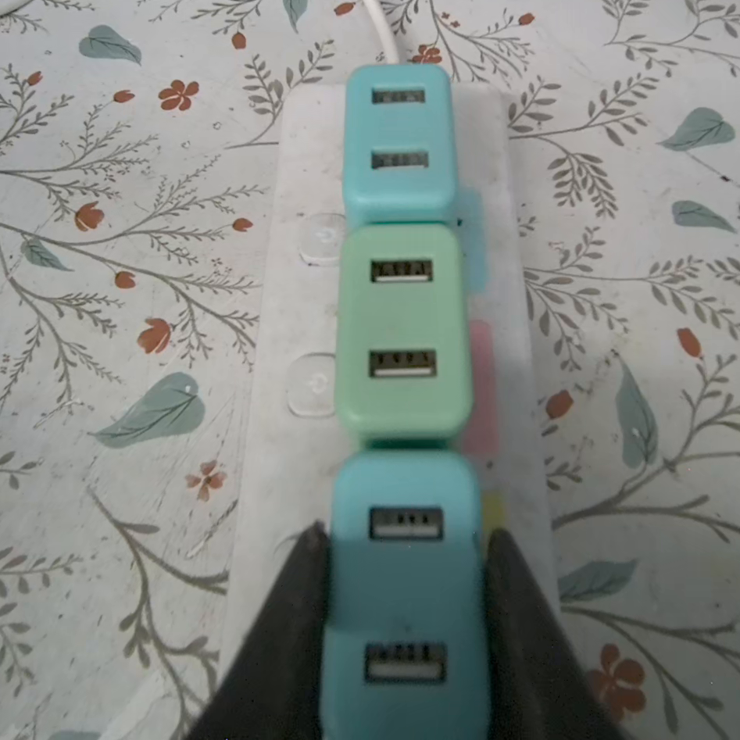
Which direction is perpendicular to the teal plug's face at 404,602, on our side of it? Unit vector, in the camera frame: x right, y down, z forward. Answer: [-0.06, -0.26, -0.96]
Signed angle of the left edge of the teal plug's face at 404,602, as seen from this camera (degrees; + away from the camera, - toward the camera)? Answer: 0
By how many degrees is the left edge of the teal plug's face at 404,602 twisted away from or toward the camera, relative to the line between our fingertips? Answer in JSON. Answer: {"direction": "none", "degrees": 0}
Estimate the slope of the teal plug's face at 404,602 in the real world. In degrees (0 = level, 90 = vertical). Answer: 1 degree
